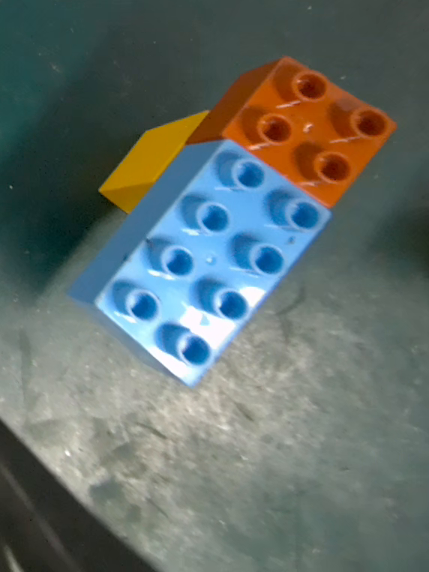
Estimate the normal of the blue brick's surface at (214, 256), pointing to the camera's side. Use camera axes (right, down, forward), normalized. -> x=0.51, y=0.13, z=-0.85
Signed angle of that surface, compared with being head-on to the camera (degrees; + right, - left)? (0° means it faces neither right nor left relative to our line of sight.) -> 31
